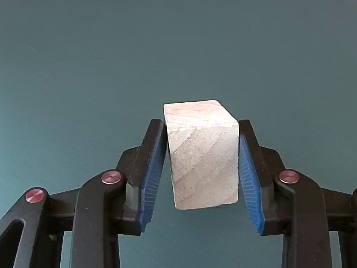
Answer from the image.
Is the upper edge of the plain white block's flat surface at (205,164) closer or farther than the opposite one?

closer

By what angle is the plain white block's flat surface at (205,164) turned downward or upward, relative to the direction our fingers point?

up by 14 degrees

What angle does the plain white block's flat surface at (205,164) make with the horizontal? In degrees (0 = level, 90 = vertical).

48 degrees

